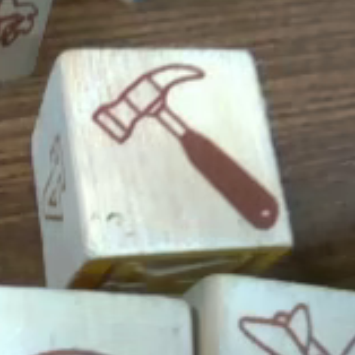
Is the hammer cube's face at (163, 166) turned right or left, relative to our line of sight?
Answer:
right
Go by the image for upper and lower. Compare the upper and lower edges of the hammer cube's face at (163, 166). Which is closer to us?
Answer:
the lower edge
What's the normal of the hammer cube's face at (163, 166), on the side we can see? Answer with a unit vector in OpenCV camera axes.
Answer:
x=0.32, y=-0.32, z=-0.89
